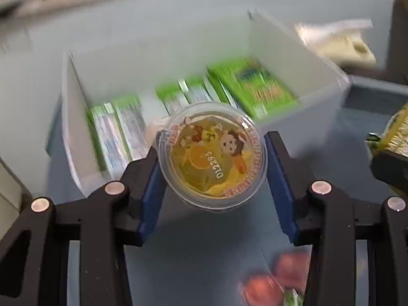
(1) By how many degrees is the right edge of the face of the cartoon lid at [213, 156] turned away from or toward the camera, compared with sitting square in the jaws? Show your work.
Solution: Normal (right, down, forward): [0.04, -0.22, -0.97]
Line between the fingertips: [1.00, 0.01, -0.04]
Result: Away by 5°.
